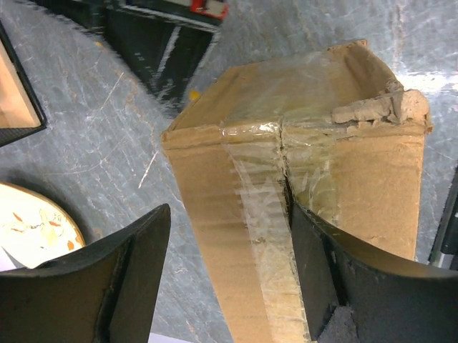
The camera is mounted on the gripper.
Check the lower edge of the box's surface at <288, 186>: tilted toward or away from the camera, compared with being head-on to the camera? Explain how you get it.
Normal (right, down, forward): [-0.25, 0.47, -0.85]
Result: Away from the camera
